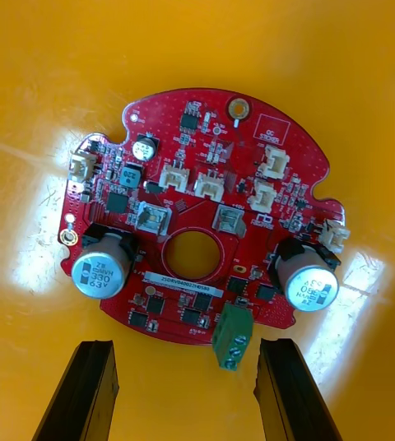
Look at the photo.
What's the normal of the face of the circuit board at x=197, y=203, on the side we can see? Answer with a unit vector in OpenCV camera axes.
(0.00, 0.37, -0.93)
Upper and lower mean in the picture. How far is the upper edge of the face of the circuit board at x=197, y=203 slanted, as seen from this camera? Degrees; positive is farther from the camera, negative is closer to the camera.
-19
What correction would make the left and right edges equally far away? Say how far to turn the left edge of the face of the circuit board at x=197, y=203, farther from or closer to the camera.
0 degrees.
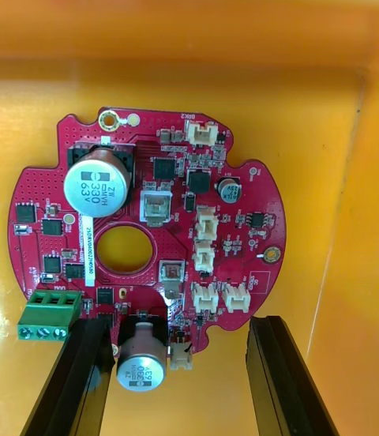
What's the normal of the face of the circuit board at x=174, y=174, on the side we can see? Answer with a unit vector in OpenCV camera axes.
(0.11, 0.43, -0.90)
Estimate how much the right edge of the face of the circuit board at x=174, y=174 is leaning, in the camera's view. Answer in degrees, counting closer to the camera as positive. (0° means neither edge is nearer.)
-4
